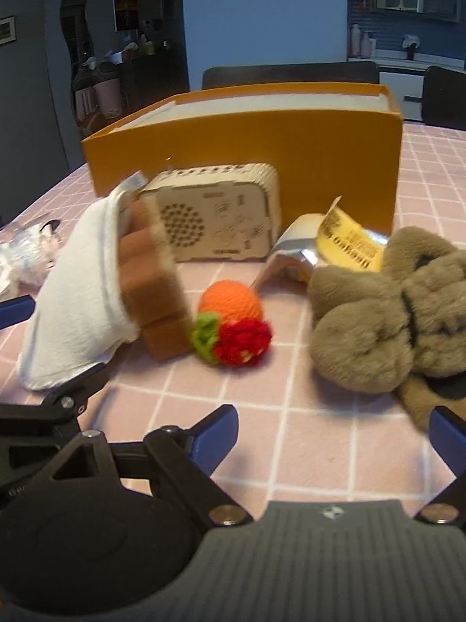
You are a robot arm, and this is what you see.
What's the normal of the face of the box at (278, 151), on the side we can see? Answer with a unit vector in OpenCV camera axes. [-0.25, 0.67, -0.70]
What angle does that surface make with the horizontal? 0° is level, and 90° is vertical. 89°
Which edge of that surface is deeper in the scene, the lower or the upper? the lower edge
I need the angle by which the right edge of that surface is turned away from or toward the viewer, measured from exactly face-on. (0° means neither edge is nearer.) toward the viewer by 11°
